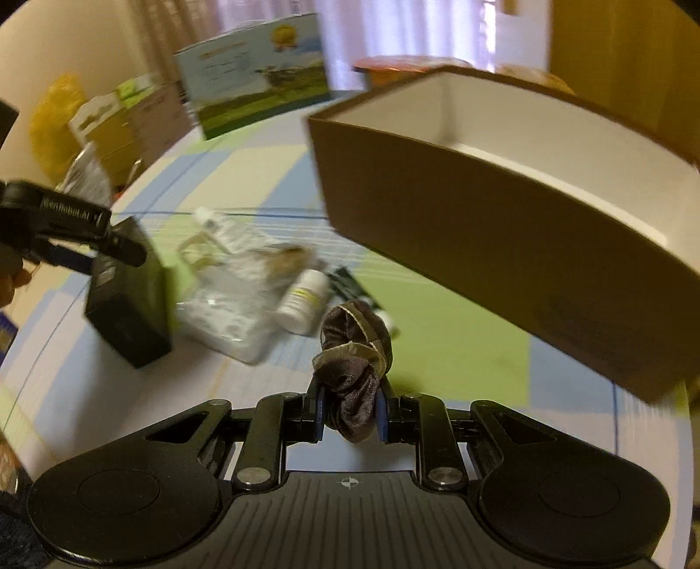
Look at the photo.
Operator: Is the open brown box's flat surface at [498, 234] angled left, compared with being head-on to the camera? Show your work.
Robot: Normal (right, down, forward): x=-0.66, y=0.63, z=-0.42
Result: Yep.
